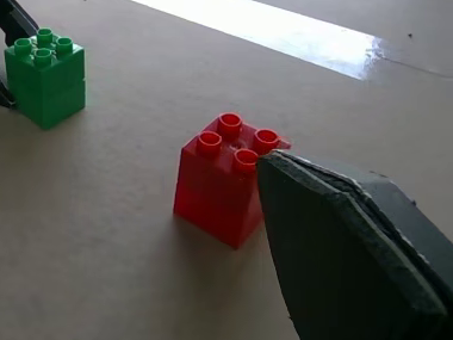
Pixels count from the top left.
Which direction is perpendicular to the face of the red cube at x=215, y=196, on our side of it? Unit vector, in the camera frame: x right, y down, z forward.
(-0.47, 0.43, -0.77)

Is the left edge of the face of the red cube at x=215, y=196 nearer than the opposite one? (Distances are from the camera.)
No

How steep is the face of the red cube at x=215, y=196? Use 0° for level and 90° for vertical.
82 degrees

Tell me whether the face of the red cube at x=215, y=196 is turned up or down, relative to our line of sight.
Down

